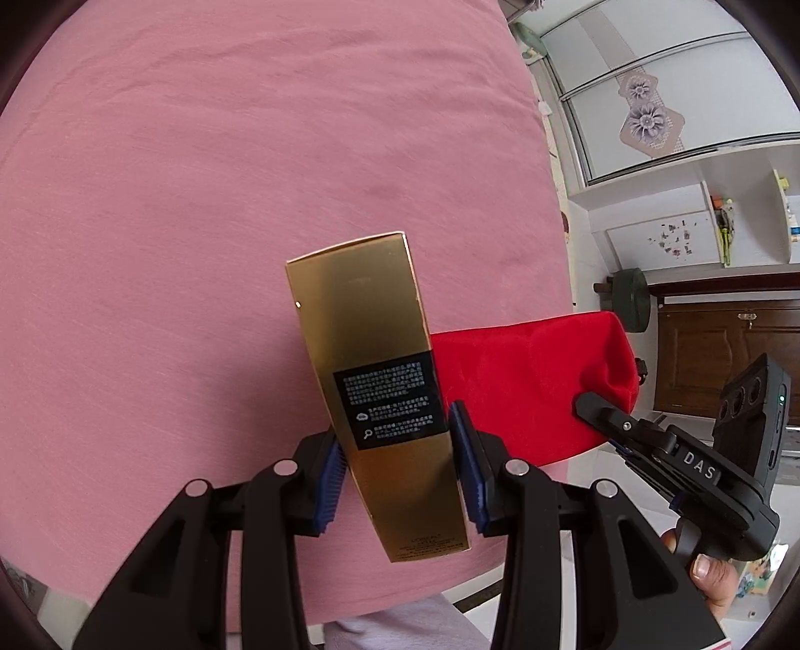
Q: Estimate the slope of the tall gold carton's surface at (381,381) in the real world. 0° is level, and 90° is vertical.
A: 27°
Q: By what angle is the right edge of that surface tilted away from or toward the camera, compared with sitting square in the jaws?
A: 1° away from the camera
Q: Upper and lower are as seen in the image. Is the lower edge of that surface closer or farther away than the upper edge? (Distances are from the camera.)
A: farther away
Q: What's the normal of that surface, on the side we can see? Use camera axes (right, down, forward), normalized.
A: (0.03, 0.16, -0.99)
